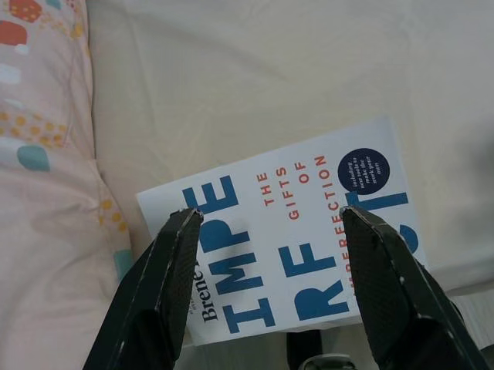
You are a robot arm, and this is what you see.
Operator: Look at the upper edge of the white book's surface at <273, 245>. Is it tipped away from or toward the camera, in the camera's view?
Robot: toward the camera
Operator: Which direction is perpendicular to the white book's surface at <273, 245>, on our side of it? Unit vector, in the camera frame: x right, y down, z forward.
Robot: (-0.11, 0.10, -0.99)
